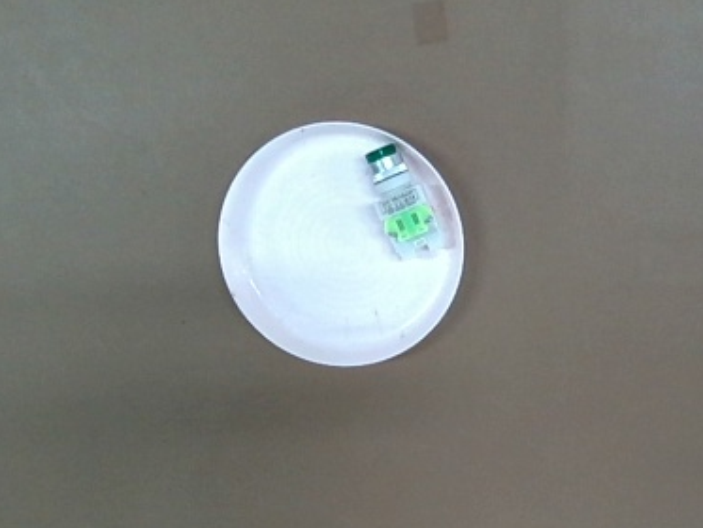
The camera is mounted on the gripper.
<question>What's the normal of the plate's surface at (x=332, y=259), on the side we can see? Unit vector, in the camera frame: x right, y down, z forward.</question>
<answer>x=-0.19, y=0.15, z=-0.97</answer>
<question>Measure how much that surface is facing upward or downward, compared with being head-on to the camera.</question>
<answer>8° down.</answer>
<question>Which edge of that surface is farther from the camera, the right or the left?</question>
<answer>Left.</answer>
